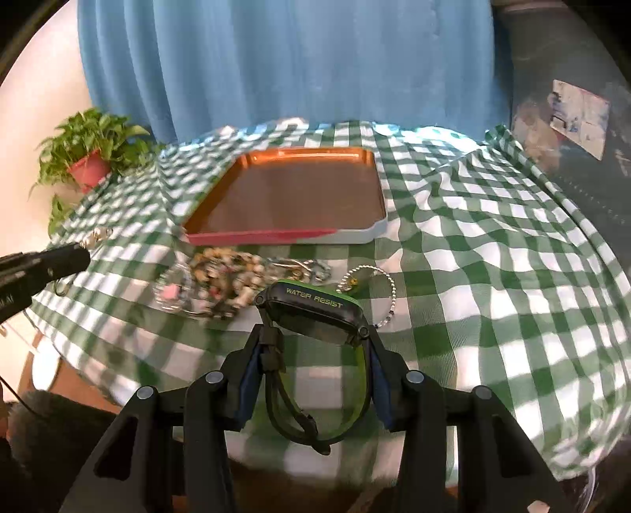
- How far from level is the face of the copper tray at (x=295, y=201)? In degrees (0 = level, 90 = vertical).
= 0 degrees.
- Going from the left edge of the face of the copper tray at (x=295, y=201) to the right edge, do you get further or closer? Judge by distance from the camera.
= Closer.
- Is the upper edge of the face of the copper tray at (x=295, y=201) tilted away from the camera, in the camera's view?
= Yes.
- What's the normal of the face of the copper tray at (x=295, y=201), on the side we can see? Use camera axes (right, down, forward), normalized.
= x=-0.08, y=-0.70, z=-0.71
